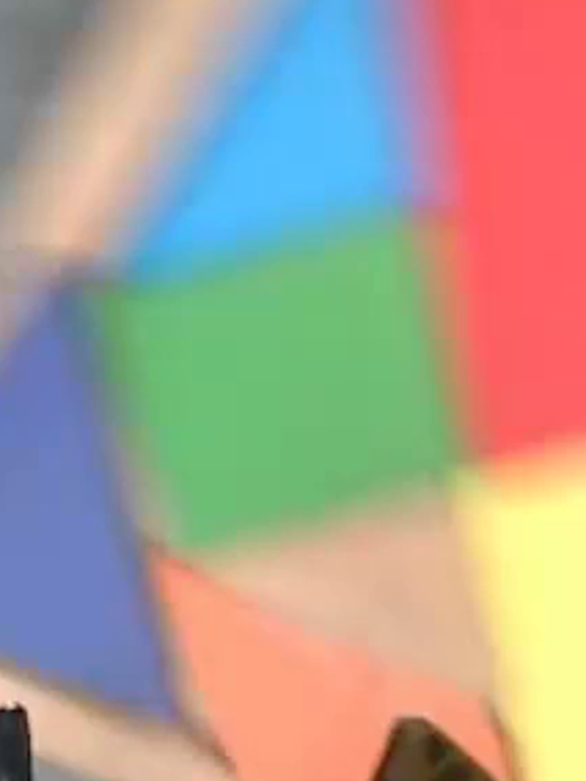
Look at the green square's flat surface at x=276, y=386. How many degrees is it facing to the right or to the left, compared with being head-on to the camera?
2 deg to the left

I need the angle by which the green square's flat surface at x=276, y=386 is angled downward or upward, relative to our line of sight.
22 deg downward

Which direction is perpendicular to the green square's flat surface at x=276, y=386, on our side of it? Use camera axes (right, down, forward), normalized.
(-0.02, 0.38, -0.92)

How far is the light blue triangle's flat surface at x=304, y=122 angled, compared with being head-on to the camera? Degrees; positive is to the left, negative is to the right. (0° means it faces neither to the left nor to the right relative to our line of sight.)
2

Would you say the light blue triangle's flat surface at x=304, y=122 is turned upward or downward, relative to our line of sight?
downward

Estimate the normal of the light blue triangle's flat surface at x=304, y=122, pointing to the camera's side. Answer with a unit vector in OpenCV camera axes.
(-0.04, 0.39, -0.92)

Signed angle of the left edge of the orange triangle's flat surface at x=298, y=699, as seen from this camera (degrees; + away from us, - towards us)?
1

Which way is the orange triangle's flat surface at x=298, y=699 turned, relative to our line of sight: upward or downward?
downward

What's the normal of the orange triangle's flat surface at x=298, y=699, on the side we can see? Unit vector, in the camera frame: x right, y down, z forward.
(-0.01, 0.34, -0.94)

